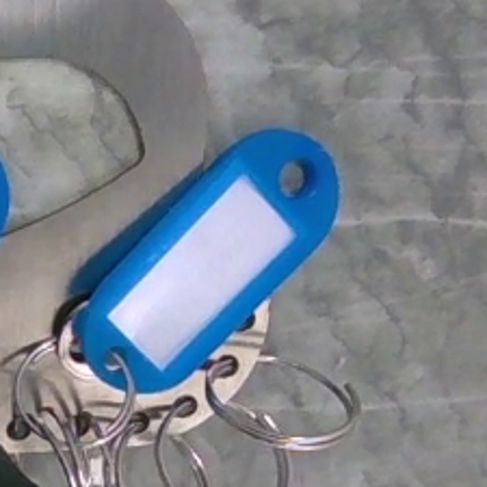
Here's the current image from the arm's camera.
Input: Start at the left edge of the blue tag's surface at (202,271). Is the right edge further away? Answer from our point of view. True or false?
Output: True.
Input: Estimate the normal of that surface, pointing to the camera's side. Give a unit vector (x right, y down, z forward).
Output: (0.32, 0.25, -0.91)
